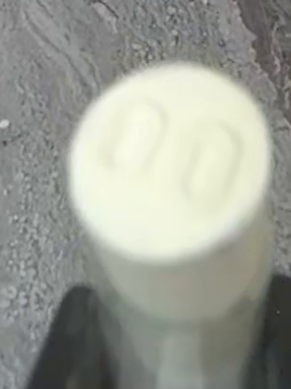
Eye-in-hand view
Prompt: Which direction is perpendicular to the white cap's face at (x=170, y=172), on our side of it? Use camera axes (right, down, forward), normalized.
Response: (0.00, -0.31, -0.95)

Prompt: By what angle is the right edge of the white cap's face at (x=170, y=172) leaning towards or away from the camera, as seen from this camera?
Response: 1 degree away

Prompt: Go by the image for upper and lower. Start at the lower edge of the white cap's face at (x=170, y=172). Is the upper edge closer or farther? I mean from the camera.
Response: farther

